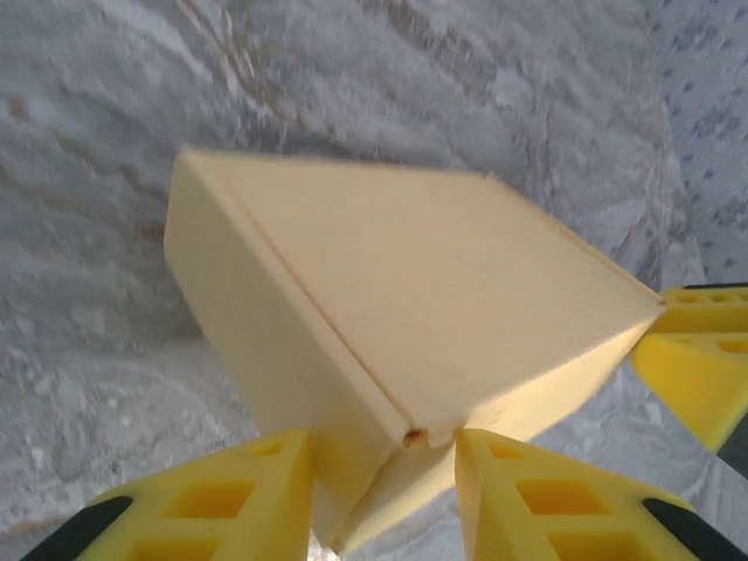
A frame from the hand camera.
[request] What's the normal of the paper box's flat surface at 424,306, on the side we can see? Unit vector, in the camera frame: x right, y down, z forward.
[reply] [0.39, -0.74, -0.56]
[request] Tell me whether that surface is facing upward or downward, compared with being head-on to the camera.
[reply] upward
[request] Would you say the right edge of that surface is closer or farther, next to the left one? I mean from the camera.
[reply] farther
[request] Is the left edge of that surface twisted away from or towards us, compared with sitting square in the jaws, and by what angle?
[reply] 24° towards us
